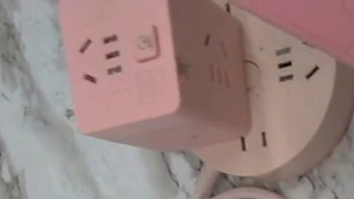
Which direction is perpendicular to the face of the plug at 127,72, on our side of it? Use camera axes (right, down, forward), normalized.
[-0.61, -0.17, -0.78]
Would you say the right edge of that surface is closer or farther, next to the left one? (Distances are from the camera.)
closer
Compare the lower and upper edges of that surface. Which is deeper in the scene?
the upper edge
